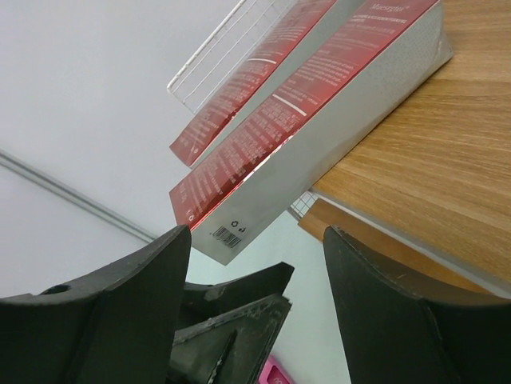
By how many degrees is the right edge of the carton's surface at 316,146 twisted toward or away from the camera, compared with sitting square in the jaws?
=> away by 21 degrees
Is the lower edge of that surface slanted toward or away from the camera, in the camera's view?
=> away
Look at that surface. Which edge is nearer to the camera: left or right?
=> left
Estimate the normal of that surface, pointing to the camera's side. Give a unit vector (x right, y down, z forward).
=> (0.35, 0.50, -0.79)
